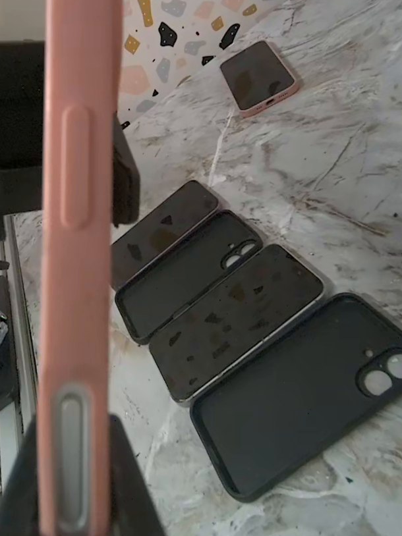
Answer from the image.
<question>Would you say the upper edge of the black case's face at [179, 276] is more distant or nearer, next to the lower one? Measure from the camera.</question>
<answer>More distant.</answer>
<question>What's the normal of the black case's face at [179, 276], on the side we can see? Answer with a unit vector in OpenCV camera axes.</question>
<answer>[-0.41, -0.58, -0.70]</answer>
